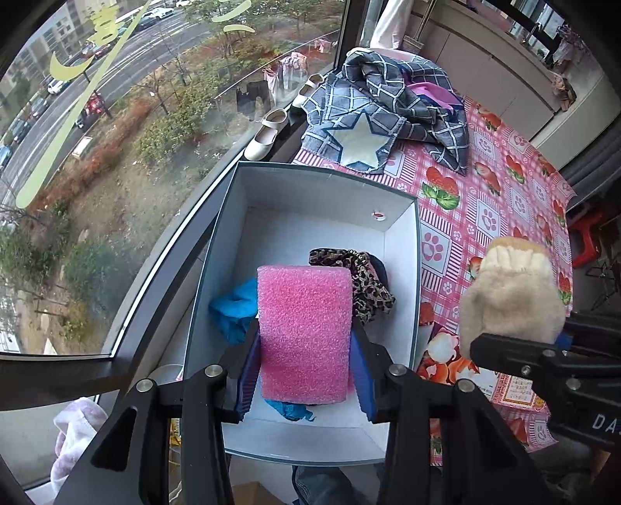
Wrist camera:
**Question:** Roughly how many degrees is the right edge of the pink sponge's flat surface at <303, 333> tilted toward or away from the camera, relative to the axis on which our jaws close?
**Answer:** 2 degrees away

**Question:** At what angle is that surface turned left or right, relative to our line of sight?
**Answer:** 2 degrees right

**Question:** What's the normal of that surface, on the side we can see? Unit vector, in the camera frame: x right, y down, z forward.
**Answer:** [0.07, -0.02, -1.00]

